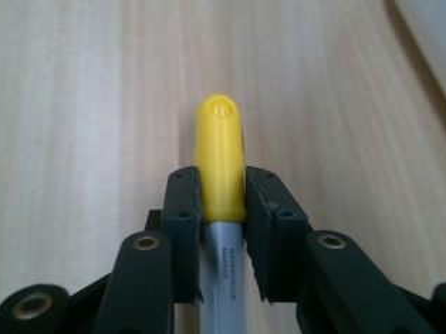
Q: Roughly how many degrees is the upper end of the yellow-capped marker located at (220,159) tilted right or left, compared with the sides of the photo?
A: left by 4 degrees
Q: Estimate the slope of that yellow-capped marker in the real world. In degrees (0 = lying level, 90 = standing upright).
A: 1 degree
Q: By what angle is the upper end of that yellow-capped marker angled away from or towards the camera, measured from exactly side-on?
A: away by 21 degrees
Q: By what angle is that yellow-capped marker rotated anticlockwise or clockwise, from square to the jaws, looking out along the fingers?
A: anticlockwise by 3 degrees
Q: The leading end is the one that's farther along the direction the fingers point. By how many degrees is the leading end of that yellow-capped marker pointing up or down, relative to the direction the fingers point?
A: up by 55 degrees
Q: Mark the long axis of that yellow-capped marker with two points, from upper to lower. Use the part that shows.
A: (215,94) and (224,223)
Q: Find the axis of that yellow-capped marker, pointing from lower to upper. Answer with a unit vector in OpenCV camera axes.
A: (-0.07, -0.95, 0.31)
